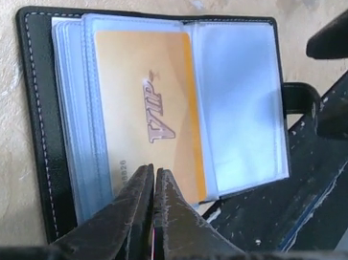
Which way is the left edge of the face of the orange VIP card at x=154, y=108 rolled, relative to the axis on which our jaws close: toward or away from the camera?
Toward the camera.
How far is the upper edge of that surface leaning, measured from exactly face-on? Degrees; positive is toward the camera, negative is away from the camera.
-4
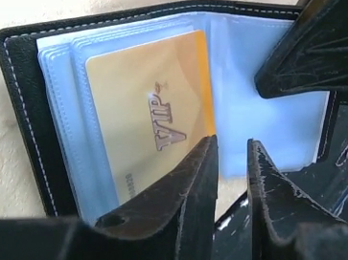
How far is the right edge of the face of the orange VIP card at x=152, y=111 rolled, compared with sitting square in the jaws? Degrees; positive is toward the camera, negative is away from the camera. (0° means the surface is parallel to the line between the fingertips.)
-40
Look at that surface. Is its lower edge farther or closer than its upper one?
Farther.
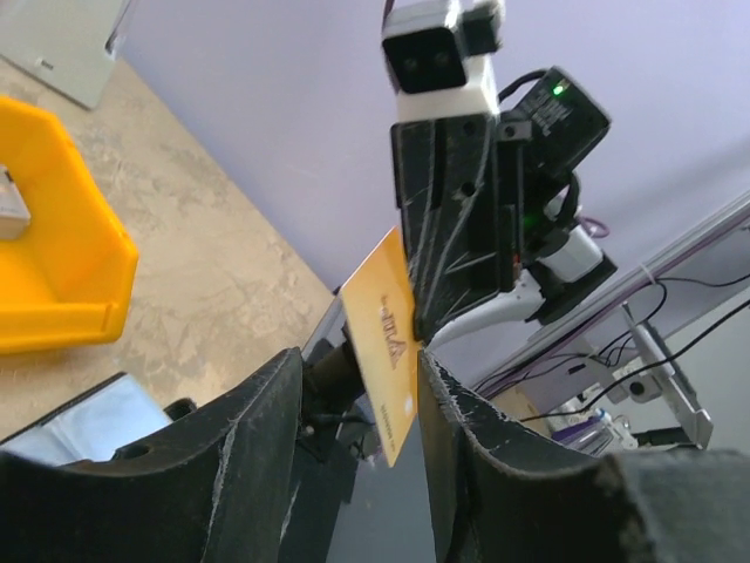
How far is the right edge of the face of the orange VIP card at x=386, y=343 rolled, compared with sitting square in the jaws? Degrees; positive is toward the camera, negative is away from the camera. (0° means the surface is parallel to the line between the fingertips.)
-64
